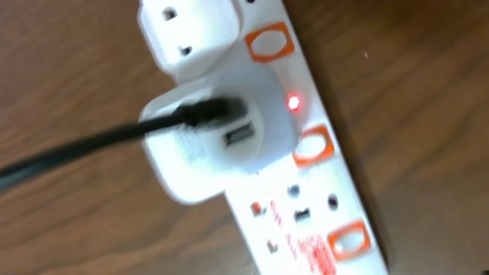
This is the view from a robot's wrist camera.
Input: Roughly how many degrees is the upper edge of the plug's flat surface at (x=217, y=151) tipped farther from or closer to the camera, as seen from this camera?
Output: 13 deg closer to the camera.
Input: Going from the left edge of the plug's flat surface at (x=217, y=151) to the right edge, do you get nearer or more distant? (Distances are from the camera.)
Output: Nearer.
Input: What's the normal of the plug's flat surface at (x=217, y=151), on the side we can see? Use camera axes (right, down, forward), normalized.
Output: [-0.24, 0.17, -0.96]
